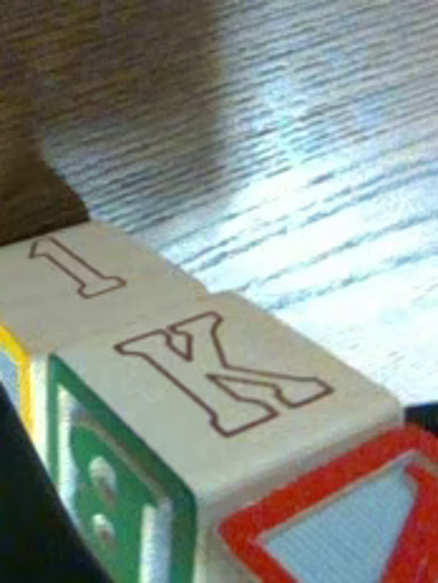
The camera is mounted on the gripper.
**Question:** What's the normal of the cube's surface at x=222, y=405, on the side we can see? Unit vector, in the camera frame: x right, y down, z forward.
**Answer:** x=0.07, y=-0.87, z=-0.50

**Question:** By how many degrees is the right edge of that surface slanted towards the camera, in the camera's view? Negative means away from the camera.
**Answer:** -8

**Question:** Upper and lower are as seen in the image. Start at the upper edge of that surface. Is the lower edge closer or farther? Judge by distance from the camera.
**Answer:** closer

